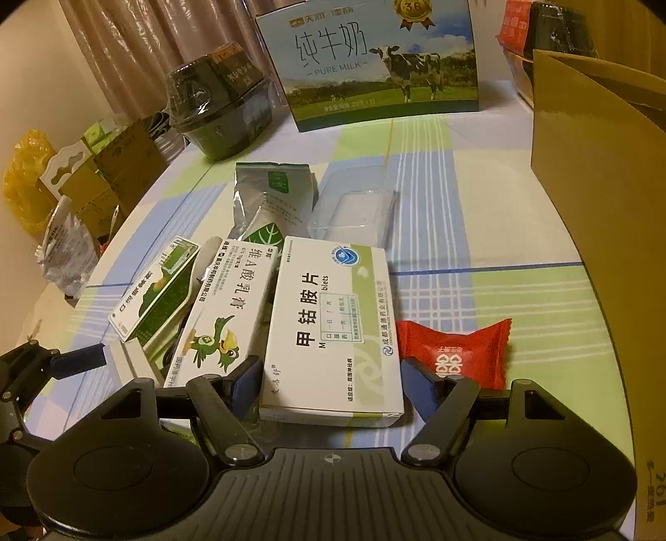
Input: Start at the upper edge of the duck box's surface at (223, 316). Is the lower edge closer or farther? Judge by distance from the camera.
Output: Closer.
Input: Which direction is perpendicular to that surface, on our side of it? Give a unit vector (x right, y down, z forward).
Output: (0.08, -0.68, -0.73)
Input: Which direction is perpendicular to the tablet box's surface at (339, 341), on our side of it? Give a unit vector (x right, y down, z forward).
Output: (0.07, -0.68, -0.73)
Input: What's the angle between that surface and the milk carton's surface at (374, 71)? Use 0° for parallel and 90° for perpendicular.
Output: 86°.
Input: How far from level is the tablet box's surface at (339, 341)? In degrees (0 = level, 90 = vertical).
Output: 19°.
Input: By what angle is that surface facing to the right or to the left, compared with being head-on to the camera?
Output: Right by 6°.
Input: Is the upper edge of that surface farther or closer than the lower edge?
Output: Farther.
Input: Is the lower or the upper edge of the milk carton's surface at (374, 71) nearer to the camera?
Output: Upper.
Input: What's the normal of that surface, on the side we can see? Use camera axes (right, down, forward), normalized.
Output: (-0.14, 0.77, -0.62)
